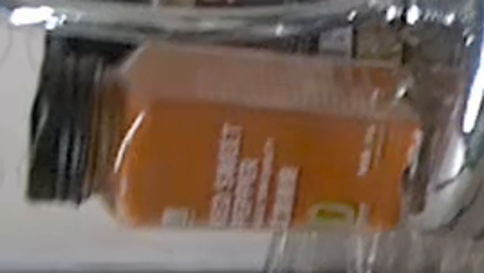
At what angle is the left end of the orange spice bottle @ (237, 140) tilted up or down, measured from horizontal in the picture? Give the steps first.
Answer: Ends: left (31, 131); right (418, 148)
Result: 3 degrees up
